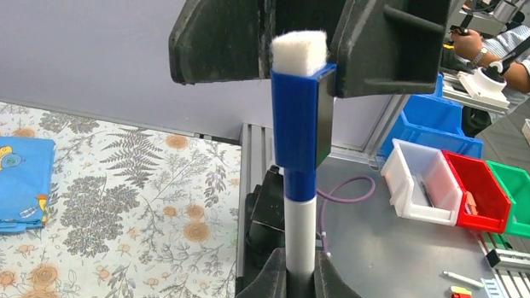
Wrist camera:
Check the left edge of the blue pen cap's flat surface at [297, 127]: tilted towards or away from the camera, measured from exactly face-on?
away

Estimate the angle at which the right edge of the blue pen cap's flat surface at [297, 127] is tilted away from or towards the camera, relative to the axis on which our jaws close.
11 degrees towards

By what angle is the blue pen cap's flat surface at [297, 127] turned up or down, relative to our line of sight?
27 degrees down

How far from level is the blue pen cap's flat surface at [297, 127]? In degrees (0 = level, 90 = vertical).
86 degrees

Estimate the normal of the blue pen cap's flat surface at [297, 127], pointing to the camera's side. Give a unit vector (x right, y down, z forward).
[-0.28, 0.50, -0.82]

